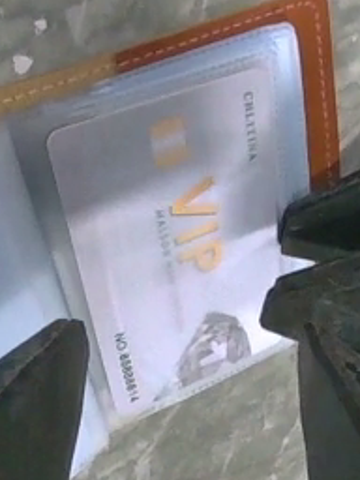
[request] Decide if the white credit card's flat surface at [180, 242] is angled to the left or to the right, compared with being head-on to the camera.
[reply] Right.
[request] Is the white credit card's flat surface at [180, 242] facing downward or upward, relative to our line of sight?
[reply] Down.
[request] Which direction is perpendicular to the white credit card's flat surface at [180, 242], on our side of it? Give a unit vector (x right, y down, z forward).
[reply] [0.44, 0.43, -0.79]
